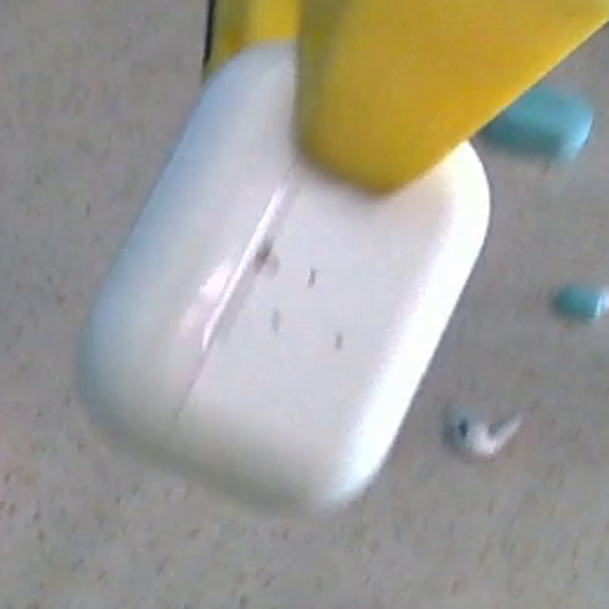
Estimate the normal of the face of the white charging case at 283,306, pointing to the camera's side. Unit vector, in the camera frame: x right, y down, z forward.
[0.23, 0.03, -0.97]
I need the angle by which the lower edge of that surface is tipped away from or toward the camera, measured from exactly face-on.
2° away
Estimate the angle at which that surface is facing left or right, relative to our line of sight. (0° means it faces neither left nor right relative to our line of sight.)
12° right
